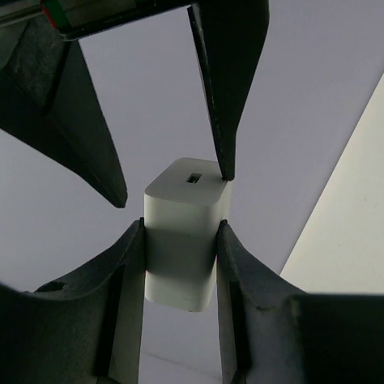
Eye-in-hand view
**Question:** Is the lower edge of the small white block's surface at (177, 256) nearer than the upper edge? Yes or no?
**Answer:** no

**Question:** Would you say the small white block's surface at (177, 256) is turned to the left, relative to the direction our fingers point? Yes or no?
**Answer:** yes

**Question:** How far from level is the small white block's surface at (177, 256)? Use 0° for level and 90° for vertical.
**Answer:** 86 degrees

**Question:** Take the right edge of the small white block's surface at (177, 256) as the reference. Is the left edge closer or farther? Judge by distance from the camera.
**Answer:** farther

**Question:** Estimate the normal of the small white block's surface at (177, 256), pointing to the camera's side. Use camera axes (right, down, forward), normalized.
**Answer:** x=-0.18, y=0.41, z=-0.89

